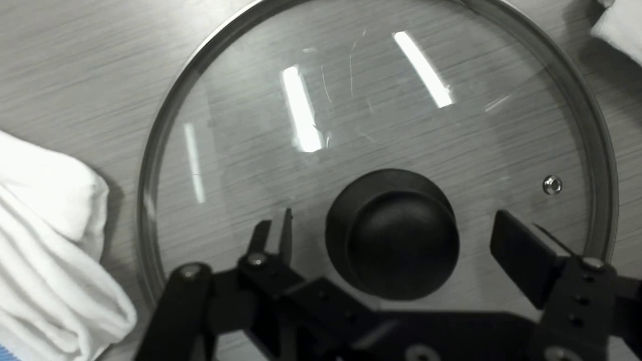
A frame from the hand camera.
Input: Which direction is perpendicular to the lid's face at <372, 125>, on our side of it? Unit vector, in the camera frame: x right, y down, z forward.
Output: (0.02, 0.13, -0.99)
